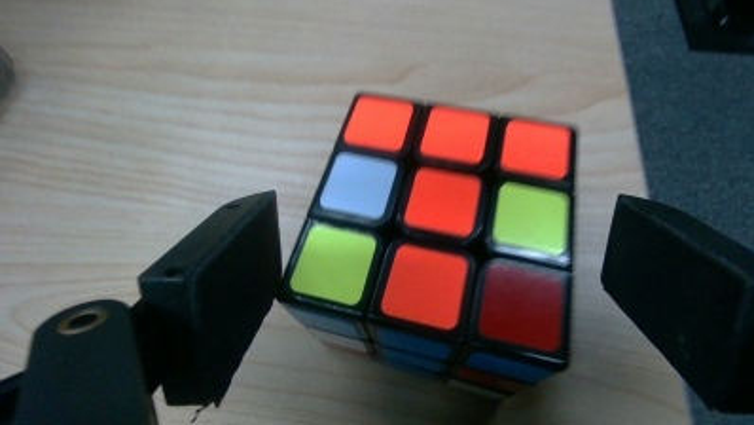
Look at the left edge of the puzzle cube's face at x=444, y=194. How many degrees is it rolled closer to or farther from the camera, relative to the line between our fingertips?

farther by 4°

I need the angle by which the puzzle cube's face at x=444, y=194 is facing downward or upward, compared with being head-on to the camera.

up by 30°

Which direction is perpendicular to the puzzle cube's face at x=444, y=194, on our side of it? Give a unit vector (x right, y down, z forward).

[-0.11, -0.46, -0.88]

